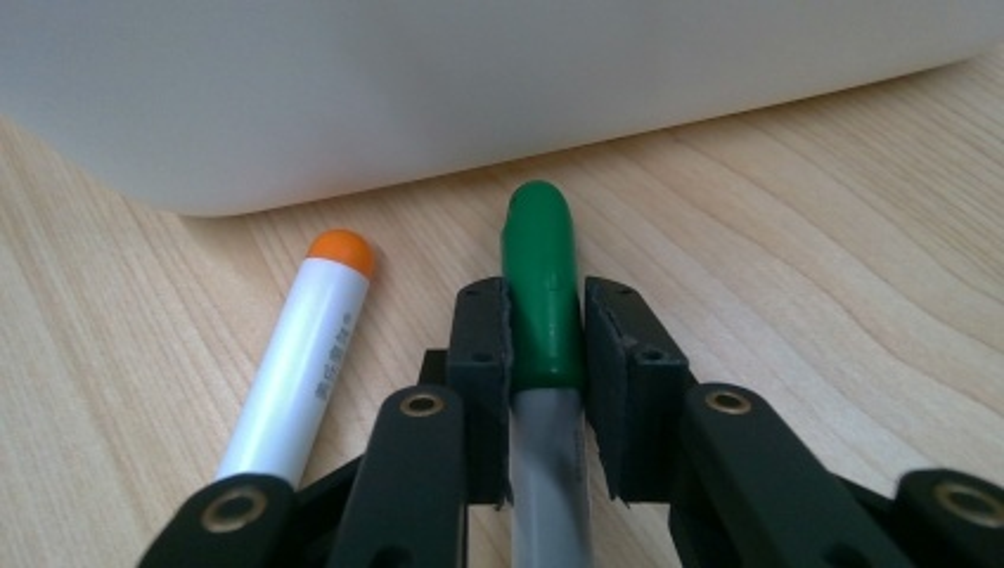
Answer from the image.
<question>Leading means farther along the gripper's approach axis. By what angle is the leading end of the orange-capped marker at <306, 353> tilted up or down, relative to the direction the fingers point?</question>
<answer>Up by 51°</answer>
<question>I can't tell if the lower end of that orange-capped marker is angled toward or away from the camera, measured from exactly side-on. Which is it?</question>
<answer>Toward</answer>
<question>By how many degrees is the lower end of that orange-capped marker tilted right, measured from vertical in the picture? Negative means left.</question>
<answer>-21</answer>
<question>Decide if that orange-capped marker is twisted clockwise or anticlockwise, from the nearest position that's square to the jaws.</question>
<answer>Clockwise</answer>
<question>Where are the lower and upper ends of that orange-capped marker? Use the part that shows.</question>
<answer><254, 487> and <352, 232></answer>
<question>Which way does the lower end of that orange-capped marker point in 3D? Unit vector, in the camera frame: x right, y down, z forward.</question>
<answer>x=-0.23, y=0.90, z=-0.36</answer>
